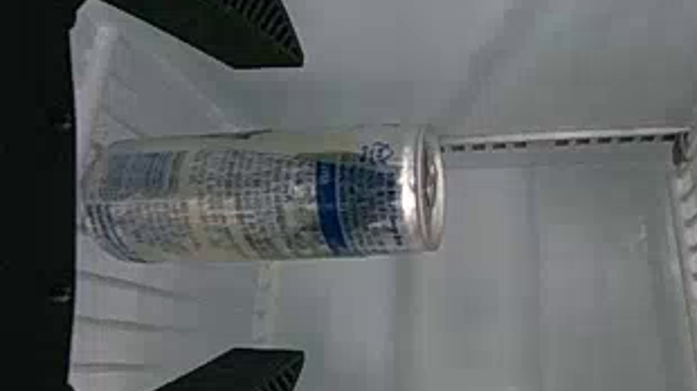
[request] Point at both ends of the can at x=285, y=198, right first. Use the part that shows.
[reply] x=444, y=191 and x=82, y=207
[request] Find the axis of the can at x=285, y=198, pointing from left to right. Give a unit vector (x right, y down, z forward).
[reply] (0.93, -0.05, -0.35)
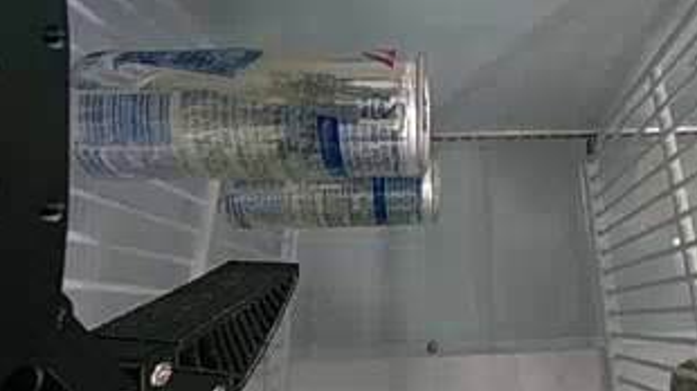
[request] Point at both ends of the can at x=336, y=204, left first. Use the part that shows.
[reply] x=221, y=208 and x=439, y=200
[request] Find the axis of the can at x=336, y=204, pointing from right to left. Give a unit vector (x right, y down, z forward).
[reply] (-0.98, 0.02, 0.22)
